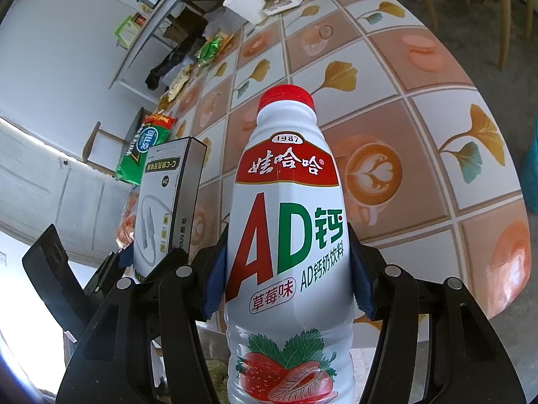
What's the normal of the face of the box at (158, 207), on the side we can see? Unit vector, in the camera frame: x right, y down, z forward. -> x=-0.48, y=-0.19, z=-0.85
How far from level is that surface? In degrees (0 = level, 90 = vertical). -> 11°
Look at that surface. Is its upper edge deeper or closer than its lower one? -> Deeper
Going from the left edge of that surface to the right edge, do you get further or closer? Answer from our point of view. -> Closer
